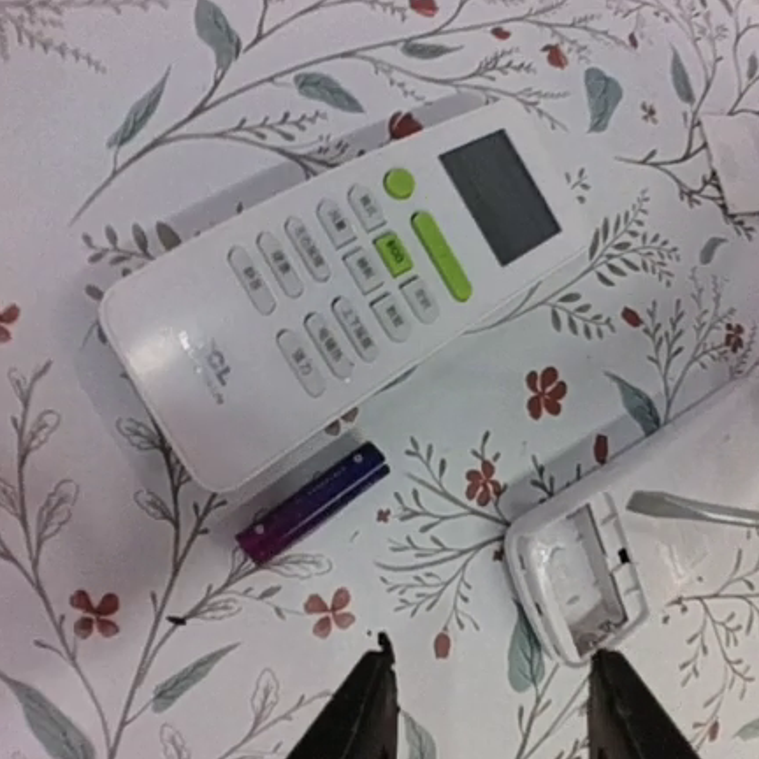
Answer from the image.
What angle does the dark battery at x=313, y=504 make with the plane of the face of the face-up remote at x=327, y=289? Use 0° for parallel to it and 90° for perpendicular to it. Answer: 3 degrees
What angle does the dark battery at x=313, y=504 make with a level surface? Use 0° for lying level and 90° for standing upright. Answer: 3 degrees
